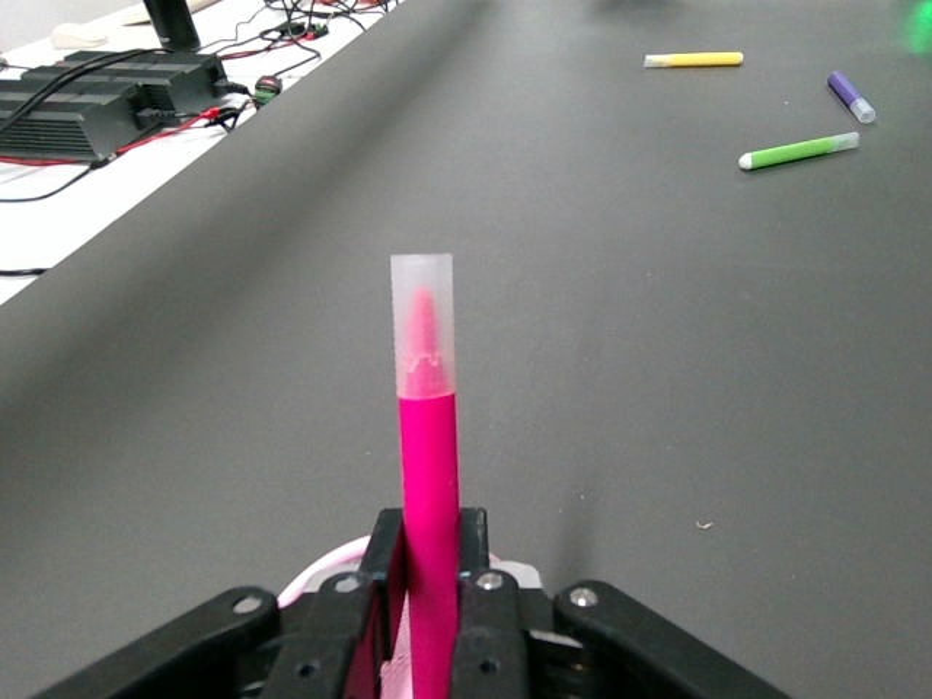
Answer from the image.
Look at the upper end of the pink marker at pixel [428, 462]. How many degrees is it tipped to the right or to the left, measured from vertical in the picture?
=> left by 2°
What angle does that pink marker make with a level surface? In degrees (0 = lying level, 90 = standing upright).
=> 48°
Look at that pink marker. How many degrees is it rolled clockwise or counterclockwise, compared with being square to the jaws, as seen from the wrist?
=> CCW by 1°
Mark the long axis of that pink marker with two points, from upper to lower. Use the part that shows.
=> [420, 255] and [439, 698]
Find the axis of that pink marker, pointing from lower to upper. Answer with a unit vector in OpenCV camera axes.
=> [-0.04, -1.00, -0.01]
